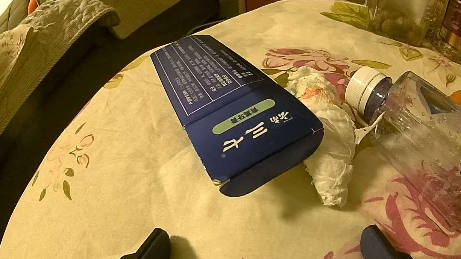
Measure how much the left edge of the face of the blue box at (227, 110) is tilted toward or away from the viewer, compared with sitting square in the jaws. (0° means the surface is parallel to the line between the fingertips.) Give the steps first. Normal (right, down, forward): [-0.22, -0.64, -0.73]
Line between the fingertips: [0.99, 0.00, -0.14]
Result: Away by 7 degrees
